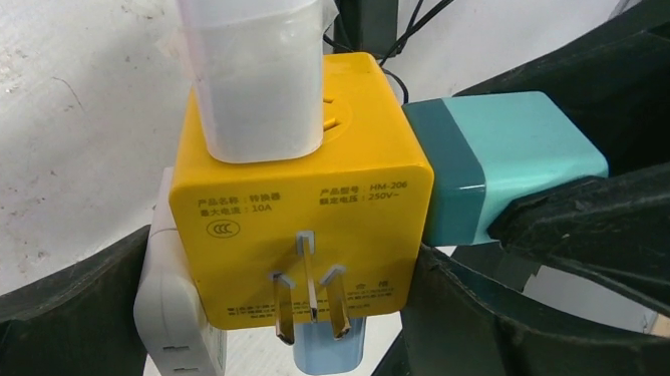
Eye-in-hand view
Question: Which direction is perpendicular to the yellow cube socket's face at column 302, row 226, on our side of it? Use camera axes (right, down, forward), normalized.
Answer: x=0.18, y=0.60, z=-0.78

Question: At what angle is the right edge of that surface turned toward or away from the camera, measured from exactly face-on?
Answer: 9 degrees away from the camera

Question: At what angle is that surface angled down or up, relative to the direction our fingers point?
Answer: 13 degrees up

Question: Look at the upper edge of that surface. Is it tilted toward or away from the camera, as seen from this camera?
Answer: Toward the camera

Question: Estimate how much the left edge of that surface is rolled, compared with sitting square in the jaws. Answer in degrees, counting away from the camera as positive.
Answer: -7

